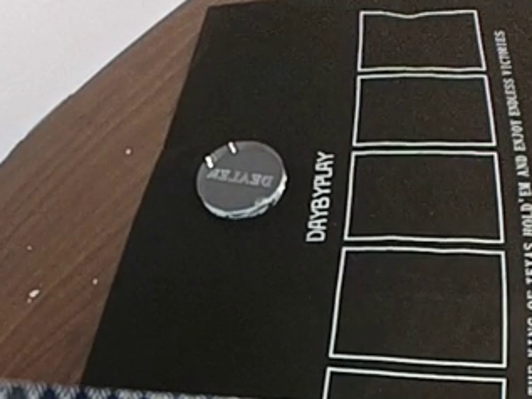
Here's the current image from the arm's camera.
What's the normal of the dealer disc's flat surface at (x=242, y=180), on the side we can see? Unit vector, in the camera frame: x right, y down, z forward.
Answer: [-0.18, -0.55, -0.82]
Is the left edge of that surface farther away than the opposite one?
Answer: Yes
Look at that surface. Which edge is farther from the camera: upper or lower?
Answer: Upper
